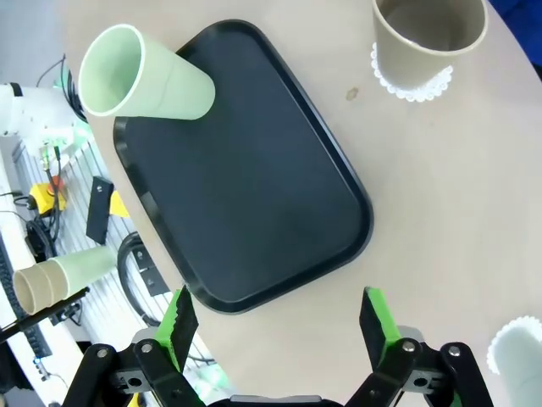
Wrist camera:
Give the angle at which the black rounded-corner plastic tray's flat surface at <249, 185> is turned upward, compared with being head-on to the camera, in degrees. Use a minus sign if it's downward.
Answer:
-5
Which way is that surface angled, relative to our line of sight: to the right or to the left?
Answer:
To the left
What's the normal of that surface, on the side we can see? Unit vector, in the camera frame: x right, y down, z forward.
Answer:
[-0.28, 0.14, -0.95]
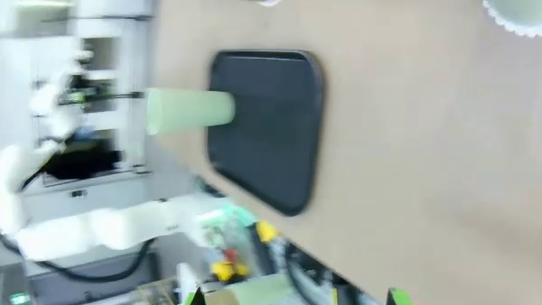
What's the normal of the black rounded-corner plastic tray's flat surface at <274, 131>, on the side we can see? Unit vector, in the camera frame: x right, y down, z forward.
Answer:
[-0.80, 0.11, -0.59]
